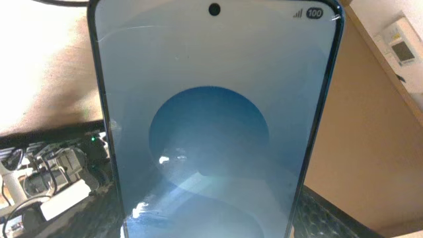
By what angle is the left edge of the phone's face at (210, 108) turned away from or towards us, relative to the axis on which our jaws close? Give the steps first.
Normal (right, down, forward): [-0.01, 0.34, -0.94]
Line between the fingertips: [1.00, 0.01, 0.00]
Result: 1 degree away
